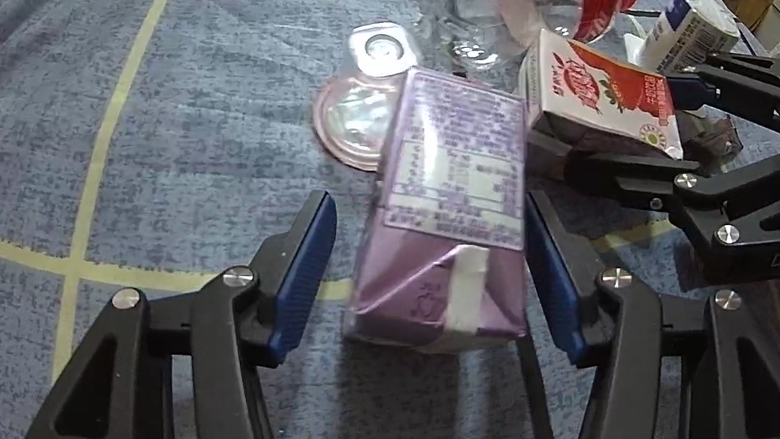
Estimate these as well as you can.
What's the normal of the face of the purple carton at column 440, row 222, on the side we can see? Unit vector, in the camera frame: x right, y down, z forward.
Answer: [0.15, -0.37, -0.92]
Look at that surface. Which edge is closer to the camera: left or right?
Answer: Left
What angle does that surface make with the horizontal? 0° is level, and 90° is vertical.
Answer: 1 deg
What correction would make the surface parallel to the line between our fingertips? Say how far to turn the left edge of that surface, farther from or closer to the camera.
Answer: Turn it farther from the camera by 12 deg
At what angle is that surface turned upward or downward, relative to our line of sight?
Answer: Up by 22 deg
